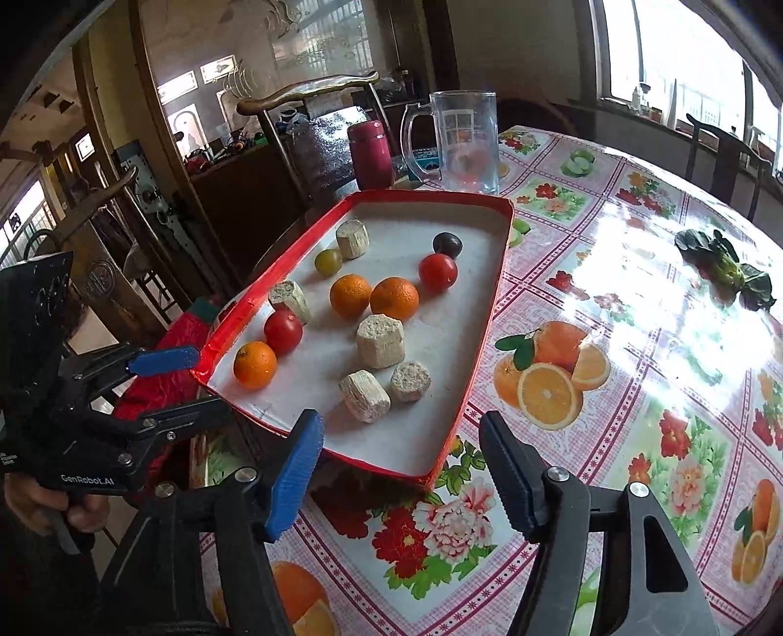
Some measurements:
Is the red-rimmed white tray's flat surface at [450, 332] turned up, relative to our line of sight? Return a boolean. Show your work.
Normal (right, down, forward): (-0.18, -0.69, -0.71)
Result: True
